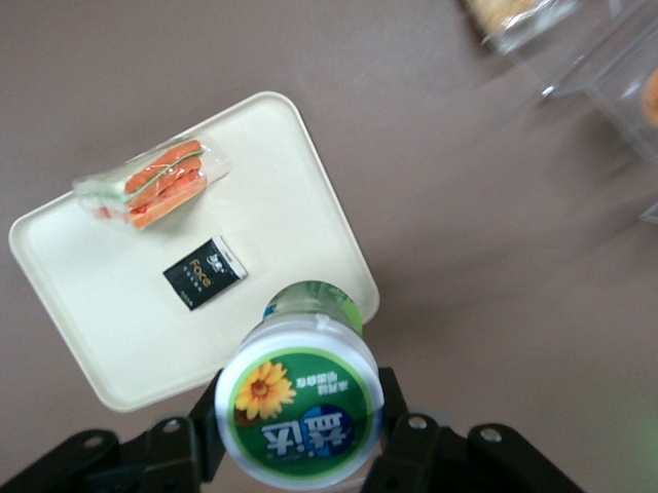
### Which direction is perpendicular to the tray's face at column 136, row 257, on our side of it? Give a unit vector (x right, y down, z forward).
x=-0.12, y=0.20, z=-0.97

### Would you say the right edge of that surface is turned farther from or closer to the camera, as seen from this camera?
closer to the camera

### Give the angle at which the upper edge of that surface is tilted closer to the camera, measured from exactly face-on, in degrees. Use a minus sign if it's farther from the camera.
16

